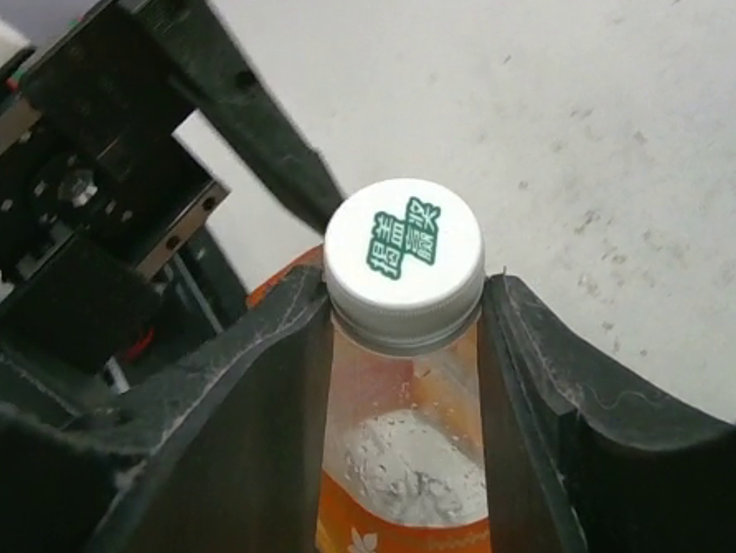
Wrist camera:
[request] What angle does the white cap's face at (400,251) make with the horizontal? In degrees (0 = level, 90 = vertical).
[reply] 16°
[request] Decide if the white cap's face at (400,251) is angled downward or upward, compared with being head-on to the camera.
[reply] upward
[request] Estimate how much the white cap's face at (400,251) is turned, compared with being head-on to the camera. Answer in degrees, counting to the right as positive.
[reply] -3
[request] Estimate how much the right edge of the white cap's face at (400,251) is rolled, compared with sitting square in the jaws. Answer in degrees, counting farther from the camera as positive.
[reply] -2
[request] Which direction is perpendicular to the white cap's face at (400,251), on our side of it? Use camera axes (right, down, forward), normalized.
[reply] x=-0.08, y=-0.54, z=-0.84
